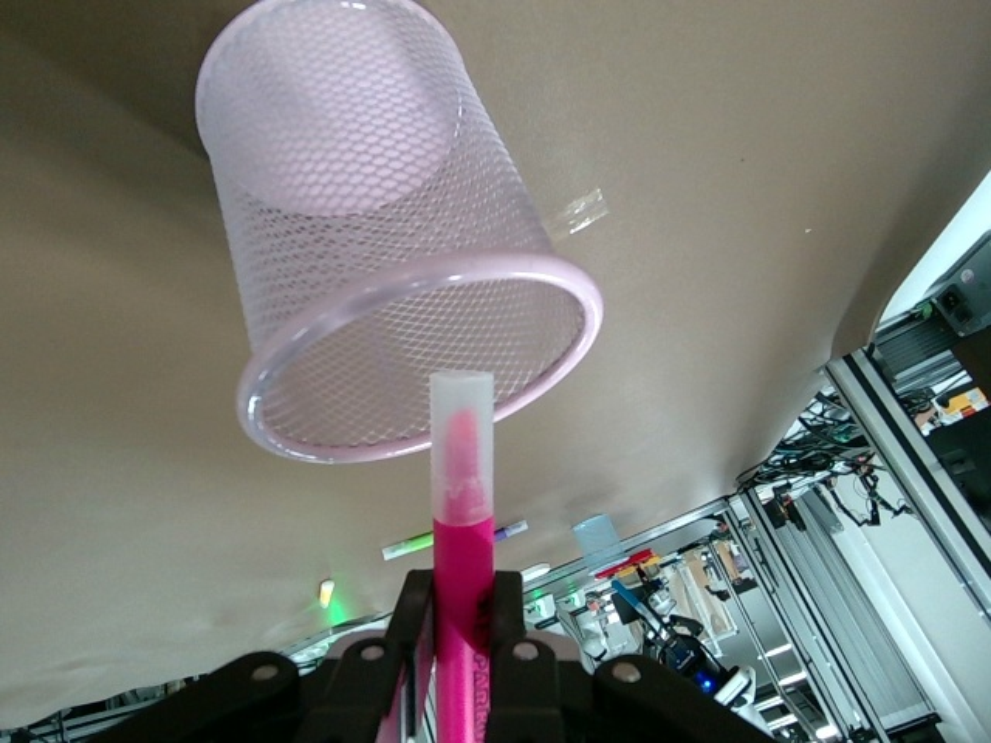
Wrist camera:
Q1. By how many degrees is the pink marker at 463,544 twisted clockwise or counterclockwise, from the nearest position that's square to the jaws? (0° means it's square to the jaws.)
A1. 1 degree CW

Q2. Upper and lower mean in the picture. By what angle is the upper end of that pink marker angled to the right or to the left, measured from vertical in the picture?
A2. 0 degrees

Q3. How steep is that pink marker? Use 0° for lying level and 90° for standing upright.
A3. 56 degrees

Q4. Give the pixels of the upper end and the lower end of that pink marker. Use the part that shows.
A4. 463,372 and 464,742

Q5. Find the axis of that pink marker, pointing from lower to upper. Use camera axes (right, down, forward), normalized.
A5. x=0.00, y=-1.00, z=-0.04

